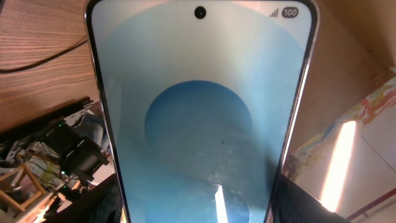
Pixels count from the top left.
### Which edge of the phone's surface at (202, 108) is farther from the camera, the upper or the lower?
the lower edge

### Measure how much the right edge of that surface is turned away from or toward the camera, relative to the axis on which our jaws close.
2° away from the camera

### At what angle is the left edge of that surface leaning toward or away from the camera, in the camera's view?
3° toward the camera

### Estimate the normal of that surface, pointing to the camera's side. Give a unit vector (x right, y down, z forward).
[0.03, 0.37, -0.93]

